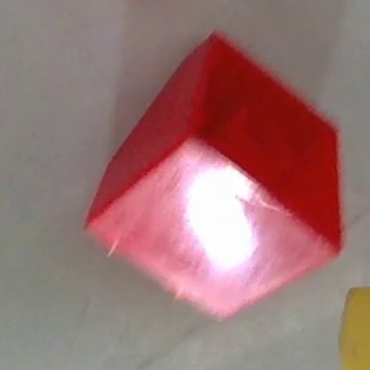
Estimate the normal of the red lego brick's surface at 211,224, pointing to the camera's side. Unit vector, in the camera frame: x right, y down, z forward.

[-0.14, 0.66, -0.74]

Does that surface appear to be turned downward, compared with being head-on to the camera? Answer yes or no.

Yes.

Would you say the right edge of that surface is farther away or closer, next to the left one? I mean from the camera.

Closer.

